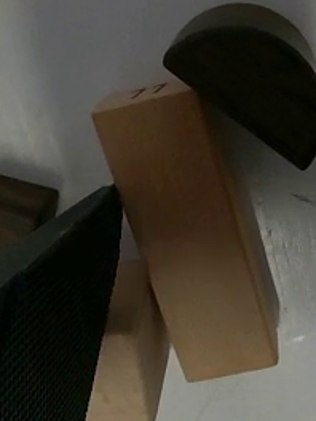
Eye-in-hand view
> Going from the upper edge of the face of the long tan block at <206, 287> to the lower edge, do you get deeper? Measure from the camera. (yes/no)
Yes.
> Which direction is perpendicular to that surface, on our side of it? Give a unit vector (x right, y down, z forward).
x=-0.09, y=0.45, z=-0.89
